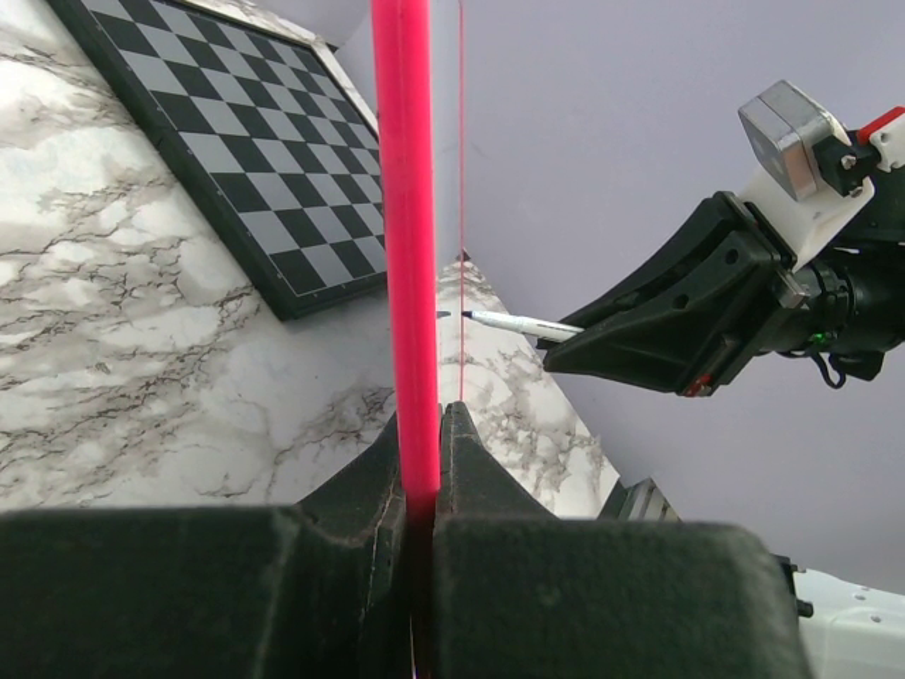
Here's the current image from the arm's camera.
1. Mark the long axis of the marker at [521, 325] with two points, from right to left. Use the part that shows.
[580, 337] and [462, 313]
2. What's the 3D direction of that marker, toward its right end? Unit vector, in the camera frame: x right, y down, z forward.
x=0.92, y=0.17, z=0.35
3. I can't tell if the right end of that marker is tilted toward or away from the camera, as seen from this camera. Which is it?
away
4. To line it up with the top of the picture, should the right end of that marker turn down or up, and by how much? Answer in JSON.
{"turn": "up", "degrees": 11}
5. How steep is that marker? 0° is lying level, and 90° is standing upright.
24°
